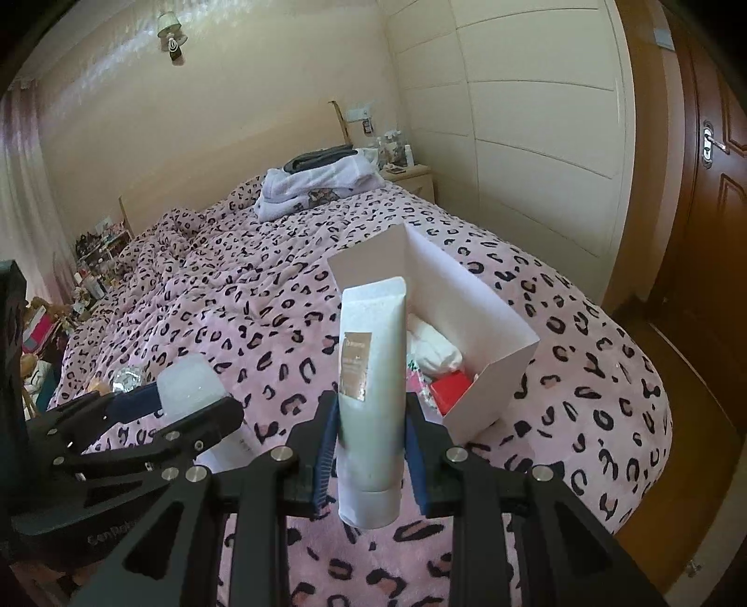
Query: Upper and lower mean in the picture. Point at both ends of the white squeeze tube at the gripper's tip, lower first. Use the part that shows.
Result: column 369, row 529 and column 374, row 276
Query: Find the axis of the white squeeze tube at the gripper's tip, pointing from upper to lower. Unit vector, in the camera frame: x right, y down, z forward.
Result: x=-0.01, y=1.00, z=-0.07
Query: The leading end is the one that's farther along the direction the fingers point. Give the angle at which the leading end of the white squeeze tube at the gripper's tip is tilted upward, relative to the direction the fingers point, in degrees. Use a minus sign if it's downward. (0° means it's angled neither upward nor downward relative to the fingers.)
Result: 75
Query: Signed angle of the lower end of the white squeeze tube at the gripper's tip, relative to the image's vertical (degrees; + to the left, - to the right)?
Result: 1
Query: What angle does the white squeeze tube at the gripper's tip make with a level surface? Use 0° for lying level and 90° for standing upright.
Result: 45 degrees.
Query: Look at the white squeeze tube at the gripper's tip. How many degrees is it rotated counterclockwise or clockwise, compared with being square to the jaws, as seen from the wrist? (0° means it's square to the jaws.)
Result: 1 degree CW.
